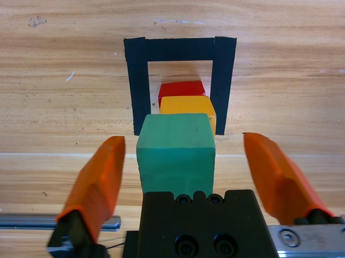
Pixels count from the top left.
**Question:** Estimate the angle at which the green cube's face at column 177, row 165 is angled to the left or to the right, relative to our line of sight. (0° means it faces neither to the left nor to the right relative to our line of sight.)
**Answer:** Right by 2 deg.

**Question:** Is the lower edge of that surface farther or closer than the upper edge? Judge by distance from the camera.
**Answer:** Farther.

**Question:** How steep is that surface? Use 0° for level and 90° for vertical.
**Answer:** 2 deg.

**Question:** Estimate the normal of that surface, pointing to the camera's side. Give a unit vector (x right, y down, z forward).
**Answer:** [0.00, 0.47, -0.89]

